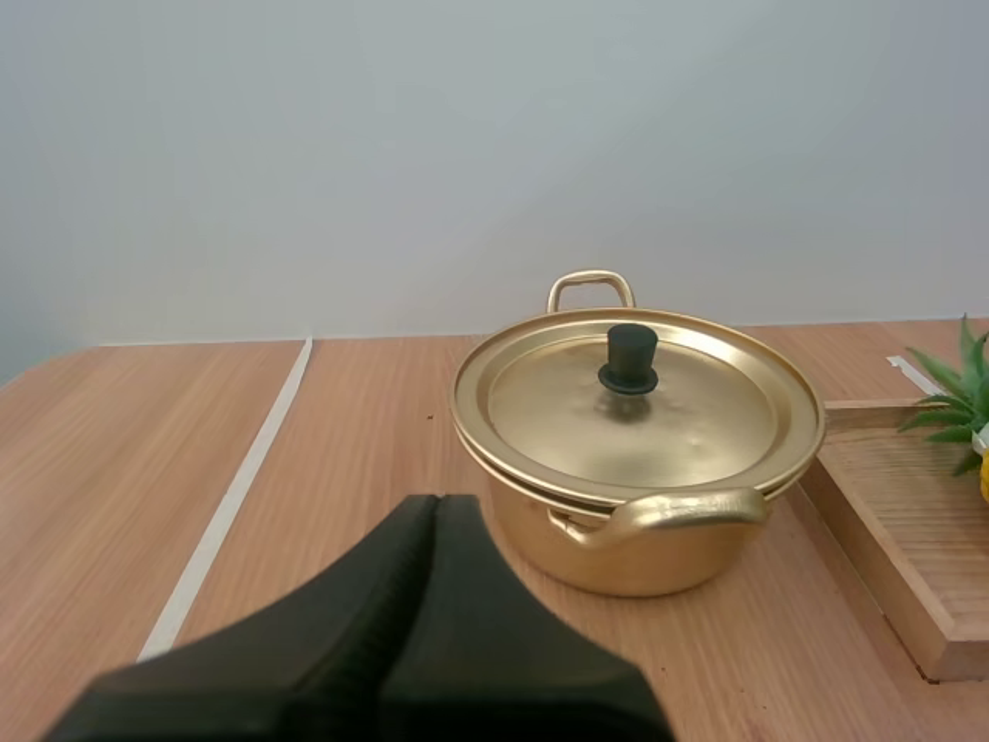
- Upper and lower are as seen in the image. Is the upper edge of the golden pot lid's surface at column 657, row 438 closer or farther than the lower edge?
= Farther
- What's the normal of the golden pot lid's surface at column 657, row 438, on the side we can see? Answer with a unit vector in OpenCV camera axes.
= x=-0.05, y=-0.86, z=-0.51
